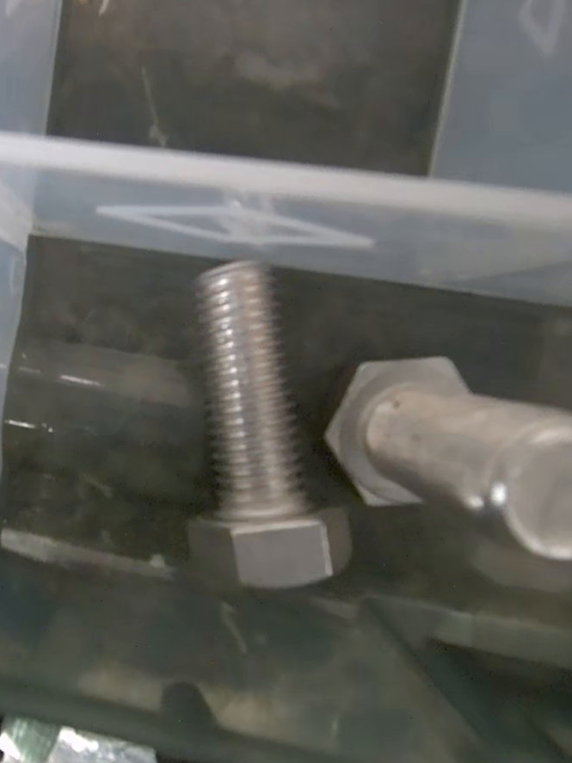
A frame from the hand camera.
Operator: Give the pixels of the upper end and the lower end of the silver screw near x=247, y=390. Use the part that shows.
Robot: x=228, y=263 and x=266, y=519
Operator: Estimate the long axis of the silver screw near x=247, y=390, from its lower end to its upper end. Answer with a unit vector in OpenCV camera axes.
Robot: x=-0.16, y=-0.99, z=0.04
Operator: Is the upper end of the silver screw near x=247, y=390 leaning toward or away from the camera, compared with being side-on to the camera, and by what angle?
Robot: 2° away
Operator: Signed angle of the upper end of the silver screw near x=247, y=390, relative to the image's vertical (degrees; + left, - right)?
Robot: 8
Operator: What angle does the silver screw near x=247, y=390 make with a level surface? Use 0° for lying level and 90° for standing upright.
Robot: 8°
